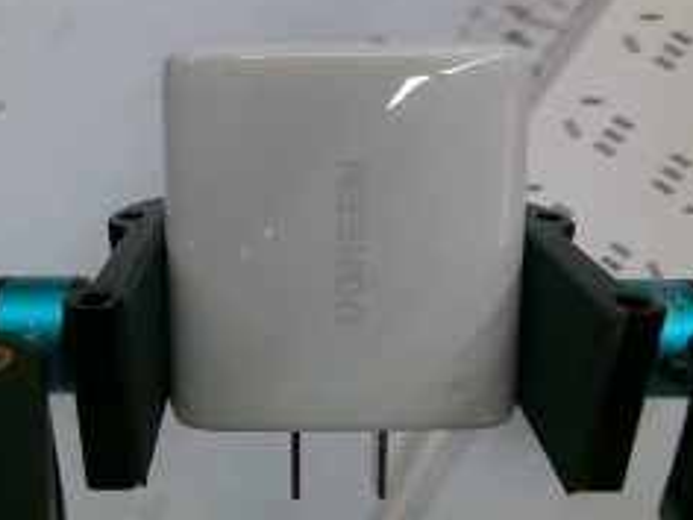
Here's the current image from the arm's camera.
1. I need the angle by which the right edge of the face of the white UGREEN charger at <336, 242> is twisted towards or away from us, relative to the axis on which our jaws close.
Towards by 1°.
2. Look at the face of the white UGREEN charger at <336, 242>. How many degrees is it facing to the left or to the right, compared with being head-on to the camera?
Right by 4°.
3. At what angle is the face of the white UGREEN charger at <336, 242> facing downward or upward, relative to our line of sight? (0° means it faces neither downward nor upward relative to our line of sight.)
Down by 8°.
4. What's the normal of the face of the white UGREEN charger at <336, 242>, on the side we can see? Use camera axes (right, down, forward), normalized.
(0.09, 0.16, -0.98)
